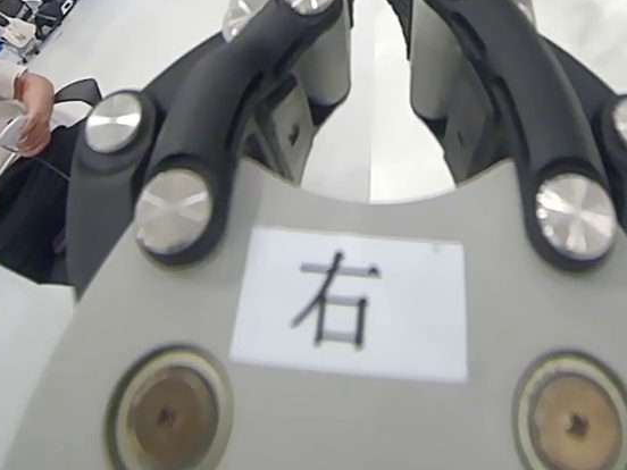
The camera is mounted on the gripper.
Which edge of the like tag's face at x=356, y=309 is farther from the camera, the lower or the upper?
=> upper
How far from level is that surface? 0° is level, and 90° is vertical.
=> 49 degrees
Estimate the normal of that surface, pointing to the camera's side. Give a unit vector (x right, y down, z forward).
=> [-0.03, -0.30, -0.95]
